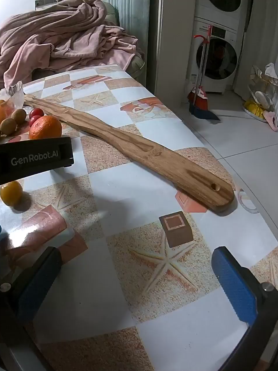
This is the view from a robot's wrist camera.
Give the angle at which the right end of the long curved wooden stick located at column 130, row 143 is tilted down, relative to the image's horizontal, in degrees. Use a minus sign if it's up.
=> 27
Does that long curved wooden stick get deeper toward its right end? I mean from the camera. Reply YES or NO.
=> NO
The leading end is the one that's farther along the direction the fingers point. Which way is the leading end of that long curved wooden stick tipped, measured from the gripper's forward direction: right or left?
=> Left.
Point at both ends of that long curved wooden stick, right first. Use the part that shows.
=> column 231, row 202 and column 23, row 98
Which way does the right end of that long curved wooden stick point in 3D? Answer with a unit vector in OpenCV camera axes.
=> (0.77, 0.50, -0.39)
